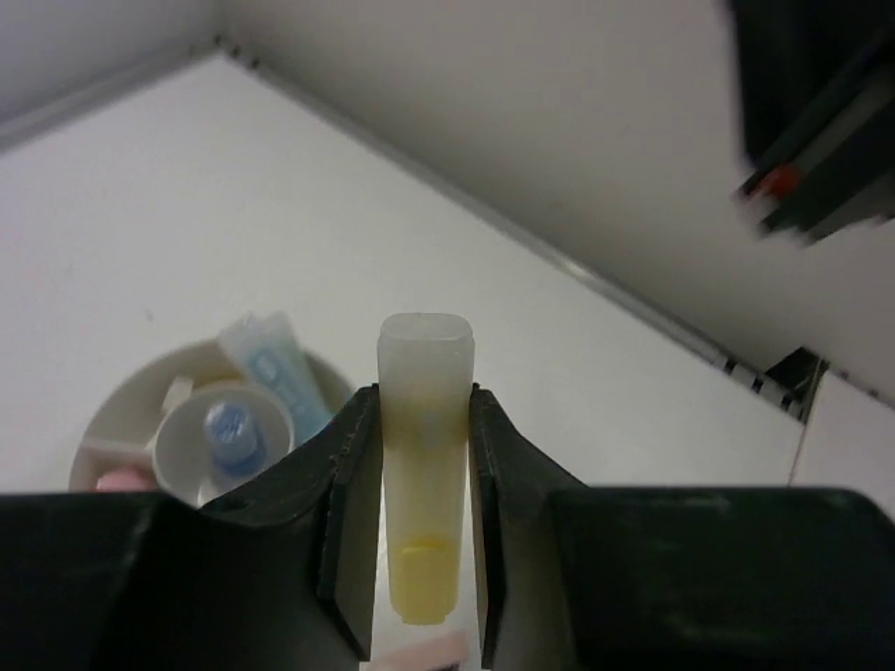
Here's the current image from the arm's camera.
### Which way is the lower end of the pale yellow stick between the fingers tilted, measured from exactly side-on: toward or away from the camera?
away from the camera

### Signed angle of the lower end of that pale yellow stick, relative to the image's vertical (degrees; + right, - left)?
0

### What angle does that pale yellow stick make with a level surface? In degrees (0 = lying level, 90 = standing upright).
58°

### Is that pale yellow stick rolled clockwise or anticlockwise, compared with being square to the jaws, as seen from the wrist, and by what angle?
clockwise by 2°

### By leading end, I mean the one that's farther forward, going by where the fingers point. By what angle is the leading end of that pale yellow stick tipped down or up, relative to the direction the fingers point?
up by 67°

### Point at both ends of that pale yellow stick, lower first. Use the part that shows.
(426, 625) and (424, 314)

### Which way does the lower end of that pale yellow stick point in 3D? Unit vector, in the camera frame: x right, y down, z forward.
(-0.01, 0.90, 0.44)

